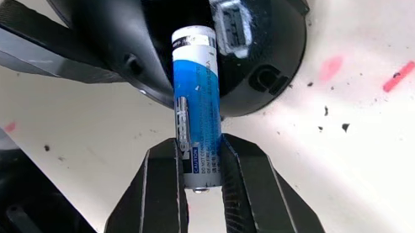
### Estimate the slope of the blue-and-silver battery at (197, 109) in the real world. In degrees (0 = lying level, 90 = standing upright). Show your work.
Ends: upper (192, 26); lower (202, 191)
Axis, lower to upper (right, down, forward): [-0.06, -0.97, 0.25]
Up: [-0.27, 0.20, -0.94]
Result: 24°.

